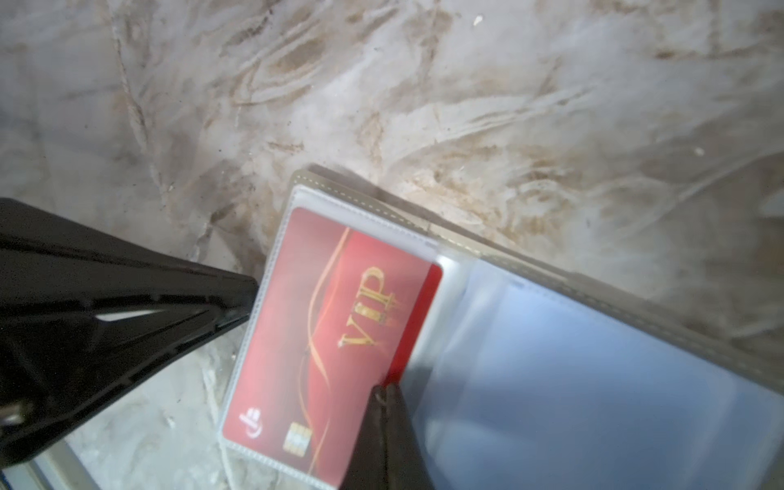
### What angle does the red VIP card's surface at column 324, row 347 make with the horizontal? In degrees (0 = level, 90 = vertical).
11 degrees

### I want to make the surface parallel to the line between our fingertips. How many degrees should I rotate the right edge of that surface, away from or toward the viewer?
turn it away from the viewer by 9 degrees

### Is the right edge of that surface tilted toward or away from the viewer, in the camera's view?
toward

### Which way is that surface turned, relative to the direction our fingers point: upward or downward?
up

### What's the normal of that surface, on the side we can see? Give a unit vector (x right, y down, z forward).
(-0.13, 0.06, -0.99)

